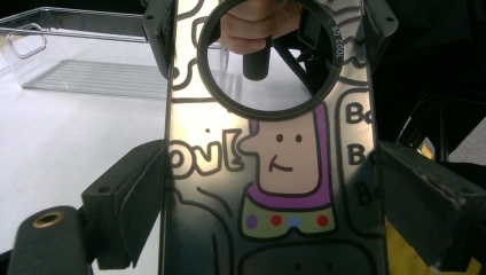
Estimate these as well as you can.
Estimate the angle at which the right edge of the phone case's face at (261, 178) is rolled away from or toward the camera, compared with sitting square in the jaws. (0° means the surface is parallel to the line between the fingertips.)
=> Toward the camera by 1°
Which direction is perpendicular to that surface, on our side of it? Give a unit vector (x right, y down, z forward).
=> [-0.01, -0.23, -0.97]
